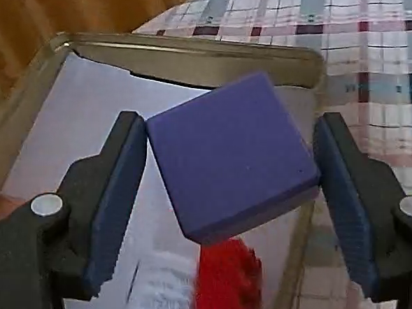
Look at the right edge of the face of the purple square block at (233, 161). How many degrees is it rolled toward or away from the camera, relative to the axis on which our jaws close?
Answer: 10° toward the camera.
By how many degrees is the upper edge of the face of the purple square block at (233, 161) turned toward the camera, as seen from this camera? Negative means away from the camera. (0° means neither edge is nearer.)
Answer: -23
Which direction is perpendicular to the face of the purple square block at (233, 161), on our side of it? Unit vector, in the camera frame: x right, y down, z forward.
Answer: (-0.21, -0.41, -0.89)
